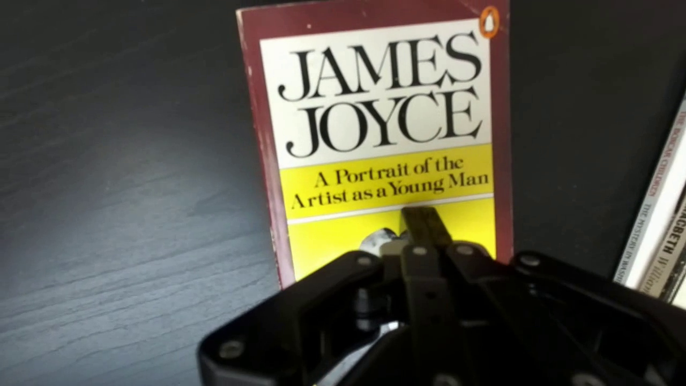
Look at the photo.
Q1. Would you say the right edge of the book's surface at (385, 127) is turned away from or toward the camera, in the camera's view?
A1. away from the camera

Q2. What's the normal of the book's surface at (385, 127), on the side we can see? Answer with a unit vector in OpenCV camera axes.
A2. [0.09, 0.21, -0.97]

